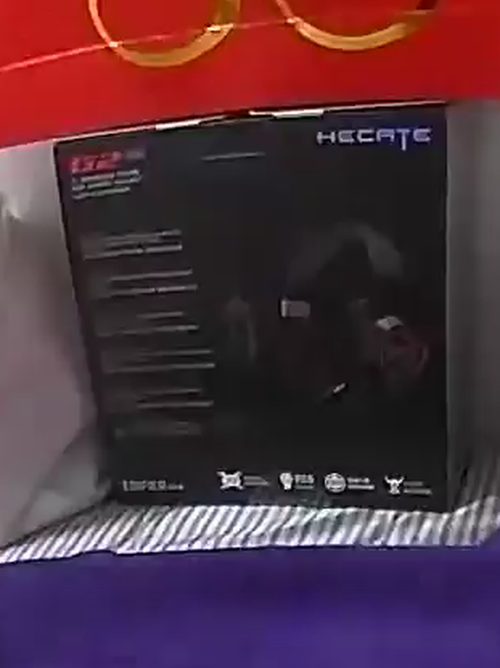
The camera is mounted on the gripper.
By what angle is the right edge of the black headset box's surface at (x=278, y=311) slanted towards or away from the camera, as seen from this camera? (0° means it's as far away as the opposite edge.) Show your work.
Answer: Normal (right, down, forward): (-0.30, 0.35, -0.88)
Result: Towards the camera by 17 degrees.
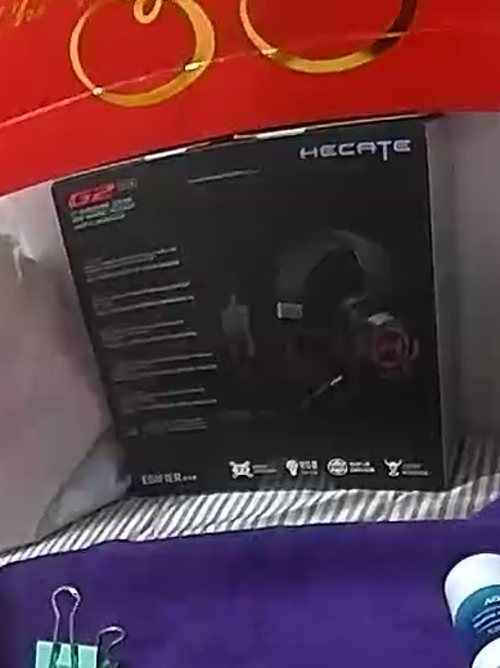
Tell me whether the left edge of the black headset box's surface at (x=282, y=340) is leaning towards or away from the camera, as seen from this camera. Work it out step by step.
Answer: Normal (right, down, forward): (-0.31, 0.34, -0.89)
Result: Away from the camera.
